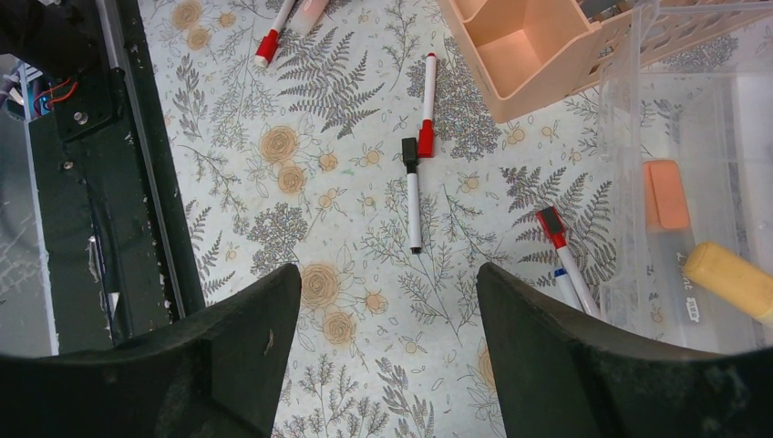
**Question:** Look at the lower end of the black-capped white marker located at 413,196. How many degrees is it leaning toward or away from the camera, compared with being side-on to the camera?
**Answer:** 16 degrees toward the camera

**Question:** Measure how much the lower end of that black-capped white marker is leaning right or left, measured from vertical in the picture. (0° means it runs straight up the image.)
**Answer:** 3 degrees right

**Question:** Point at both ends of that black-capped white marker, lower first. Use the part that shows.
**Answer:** 416,253 and 409,137

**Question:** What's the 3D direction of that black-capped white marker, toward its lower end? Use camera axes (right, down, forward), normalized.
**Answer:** (0.04, 0.97, -0.22)

